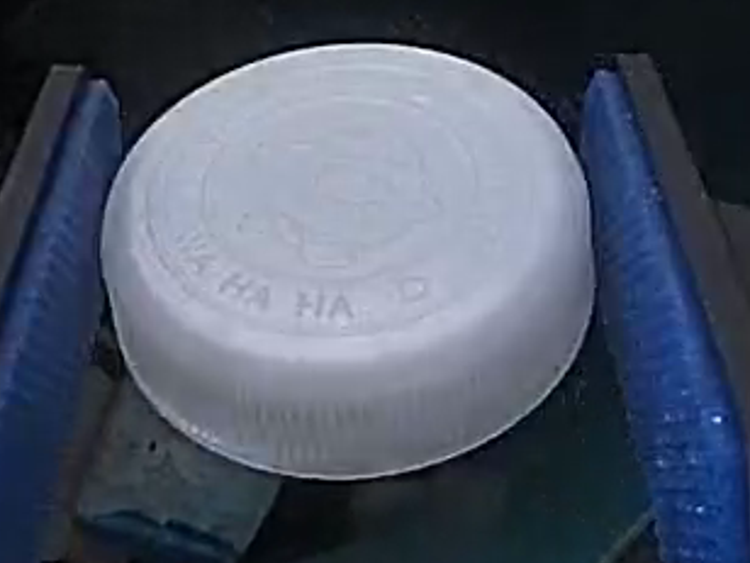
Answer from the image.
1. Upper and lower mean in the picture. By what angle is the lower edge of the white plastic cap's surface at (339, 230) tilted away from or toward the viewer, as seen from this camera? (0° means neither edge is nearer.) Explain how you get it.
Normal (right, down, forward): (-0.04, -0.54, -0.84)
Result: 34 degrees toward
